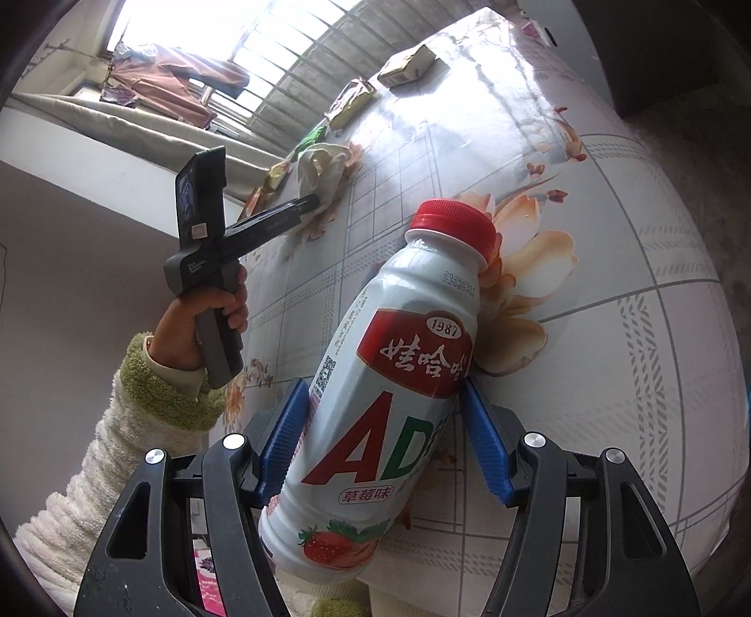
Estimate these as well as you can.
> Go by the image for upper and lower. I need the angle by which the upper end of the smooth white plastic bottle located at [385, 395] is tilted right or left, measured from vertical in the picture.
Right by 22 degrees
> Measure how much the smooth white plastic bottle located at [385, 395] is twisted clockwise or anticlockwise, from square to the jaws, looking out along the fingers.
Clockwise by 24 degrees
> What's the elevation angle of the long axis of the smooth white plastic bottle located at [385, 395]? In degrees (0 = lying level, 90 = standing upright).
5 degrees
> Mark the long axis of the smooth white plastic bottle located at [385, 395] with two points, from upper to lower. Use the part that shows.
[459, 202] and [304, 581]
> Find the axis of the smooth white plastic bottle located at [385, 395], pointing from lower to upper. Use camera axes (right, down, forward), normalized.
x=0.38, y=-0.91, z=0.15
